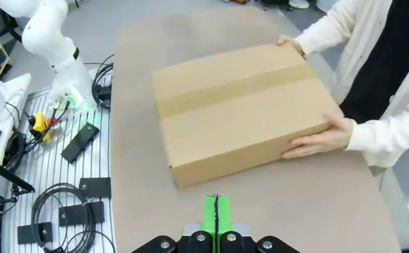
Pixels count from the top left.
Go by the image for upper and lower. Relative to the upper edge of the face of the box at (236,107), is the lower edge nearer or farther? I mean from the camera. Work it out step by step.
Normal (right, down, forward): x=-0.09, y=-0.57, z=-0.82
Result: nearer
